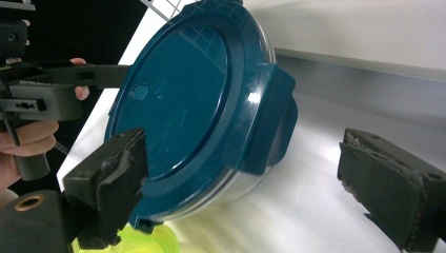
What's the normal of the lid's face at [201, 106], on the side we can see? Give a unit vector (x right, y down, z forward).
[-0.61, -0.30, -0.73]
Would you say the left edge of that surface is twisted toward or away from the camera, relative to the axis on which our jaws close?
away from the camera
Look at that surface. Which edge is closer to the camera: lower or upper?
the lower edge
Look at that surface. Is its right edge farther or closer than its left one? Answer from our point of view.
closer
